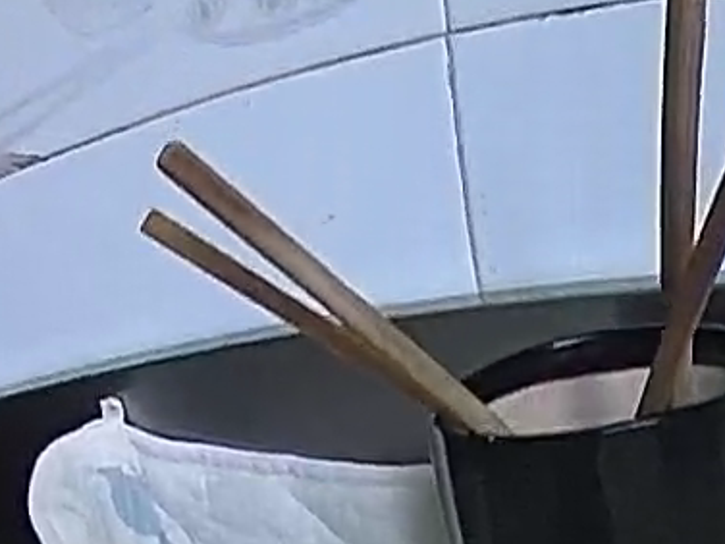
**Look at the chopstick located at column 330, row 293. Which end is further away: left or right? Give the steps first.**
Ends: left column 164, row 145; right column 499, row 441
Axis, right to left (right, down, forward): x=-0.64, y=-0.58, z=-0.51
Result: right

